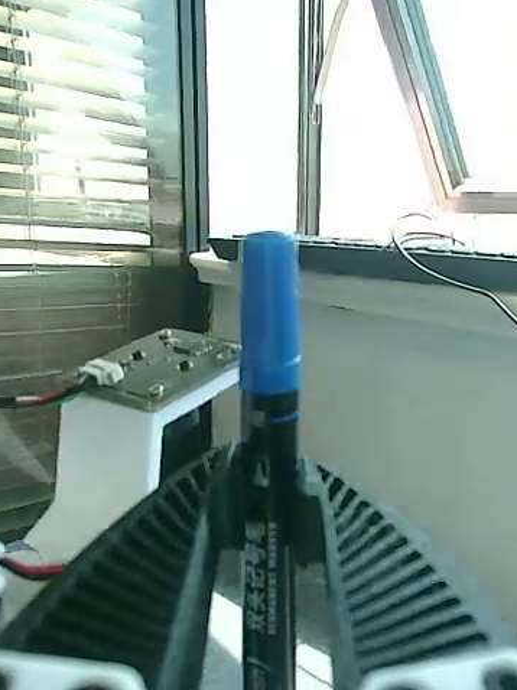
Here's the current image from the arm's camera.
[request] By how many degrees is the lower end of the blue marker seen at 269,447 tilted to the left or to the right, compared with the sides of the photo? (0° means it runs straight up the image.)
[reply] 0°
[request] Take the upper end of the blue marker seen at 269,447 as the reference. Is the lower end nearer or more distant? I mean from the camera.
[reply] More distant
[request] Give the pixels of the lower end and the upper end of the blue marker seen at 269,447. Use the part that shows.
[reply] 268,689 and 270,233
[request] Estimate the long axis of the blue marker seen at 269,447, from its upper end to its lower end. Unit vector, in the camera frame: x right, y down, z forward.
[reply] x=0.00, y=0.99, z=0.14
